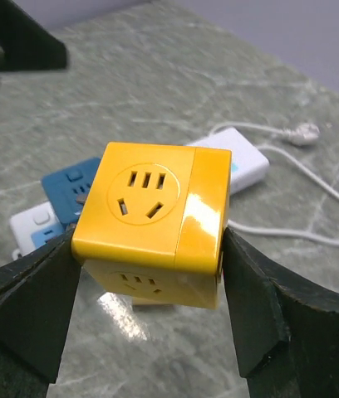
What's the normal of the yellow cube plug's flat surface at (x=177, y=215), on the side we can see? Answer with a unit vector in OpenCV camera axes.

x=-0.10, y=-0.54, z=-0.84

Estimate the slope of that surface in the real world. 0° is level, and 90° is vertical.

11 deg.

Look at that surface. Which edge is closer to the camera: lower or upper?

The lower edge.

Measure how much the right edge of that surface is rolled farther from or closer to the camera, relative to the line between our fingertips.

6 deg closer to the camera.

